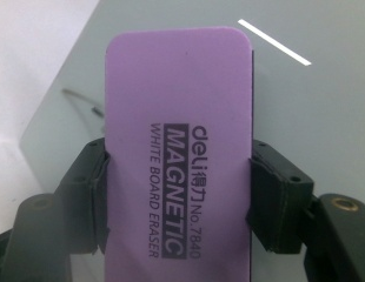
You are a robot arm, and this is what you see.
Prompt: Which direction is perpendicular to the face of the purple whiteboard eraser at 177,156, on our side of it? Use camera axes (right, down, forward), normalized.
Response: [0.00, -0.02, -1.00]

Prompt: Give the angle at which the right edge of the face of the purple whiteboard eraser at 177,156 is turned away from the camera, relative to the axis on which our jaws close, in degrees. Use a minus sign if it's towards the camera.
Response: -7

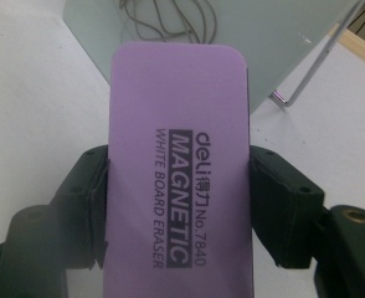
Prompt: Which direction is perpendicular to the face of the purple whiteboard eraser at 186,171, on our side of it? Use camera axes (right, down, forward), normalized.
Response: [0.13, -0.11, -0.98]

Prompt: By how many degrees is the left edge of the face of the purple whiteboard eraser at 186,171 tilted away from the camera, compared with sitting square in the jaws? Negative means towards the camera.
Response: -1

